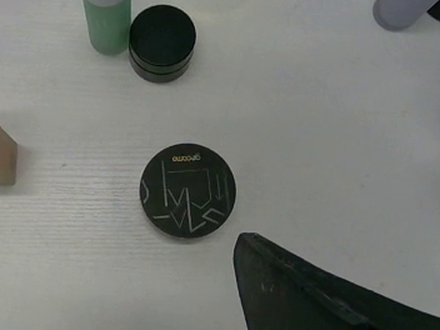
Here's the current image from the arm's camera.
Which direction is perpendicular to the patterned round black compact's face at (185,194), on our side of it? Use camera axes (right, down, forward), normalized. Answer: x=0.18, y=-0.21, z=-0.96
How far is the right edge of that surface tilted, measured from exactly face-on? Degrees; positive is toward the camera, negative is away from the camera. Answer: -6
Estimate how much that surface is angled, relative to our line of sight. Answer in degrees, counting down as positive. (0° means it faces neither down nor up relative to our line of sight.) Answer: -9
